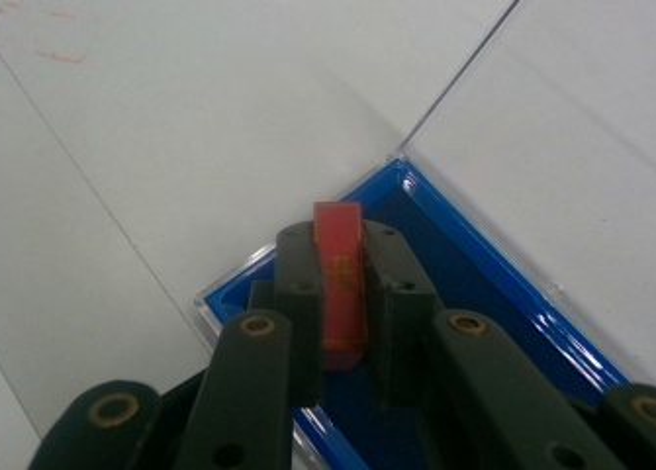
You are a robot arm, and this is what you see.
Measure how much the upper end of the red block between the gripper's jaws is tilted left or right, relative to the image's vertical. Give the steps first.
Ends: upper 335,201; lower 350,369
Result: left by 5 degrees
